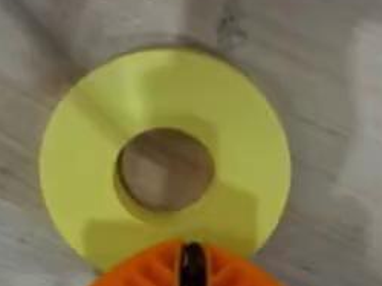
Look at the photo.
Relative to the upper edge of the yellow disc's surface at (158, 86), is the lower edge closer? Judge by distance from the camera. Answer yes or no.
no
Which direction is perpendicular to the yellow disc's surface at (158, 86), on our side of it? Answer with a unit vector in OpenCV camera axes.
(0.01, 0.27, -0.96)
